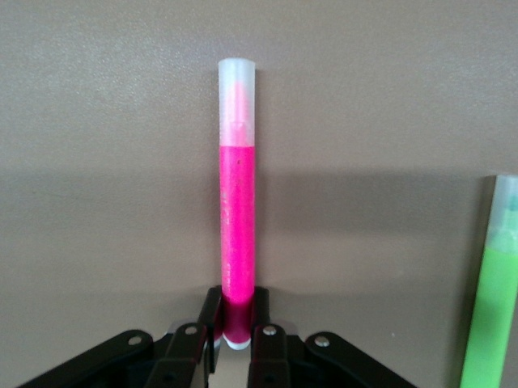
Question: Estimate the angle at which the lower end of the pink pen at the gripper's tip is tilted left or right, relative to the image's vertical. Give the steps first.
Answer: Ends: lower (237, 349); upper (236, 58)
Result: 0 degrees

